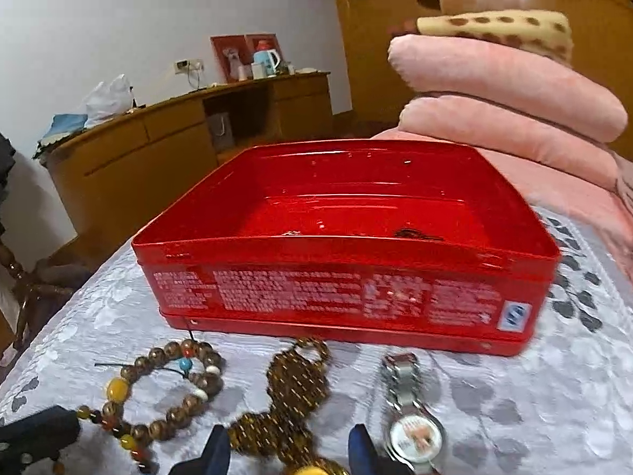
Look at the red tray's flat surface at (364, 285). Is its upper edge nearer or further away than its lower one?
nearer
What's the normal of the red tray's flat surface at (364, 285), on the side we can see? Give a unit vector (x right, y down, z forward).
x=-0.19, y=0.47, z=-0.86
